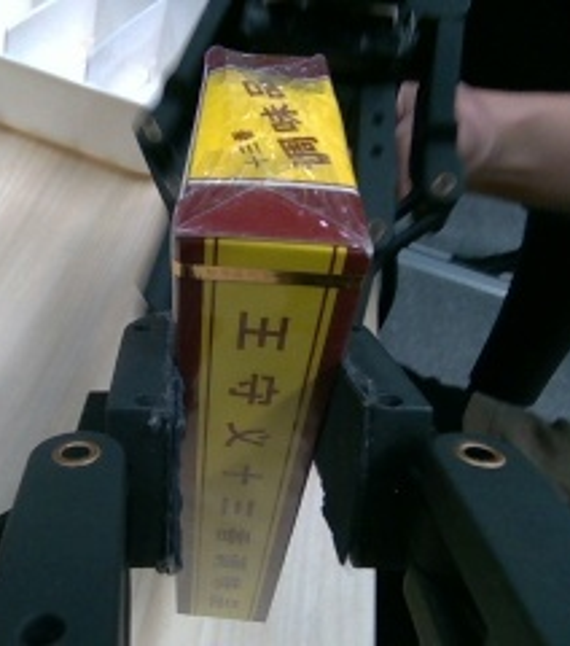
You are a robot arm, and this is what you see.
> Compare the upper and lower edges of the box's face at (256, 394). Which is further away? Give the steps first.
Normal (right, down, forward): [0.05, 0.58, -0.81]
Result: lower
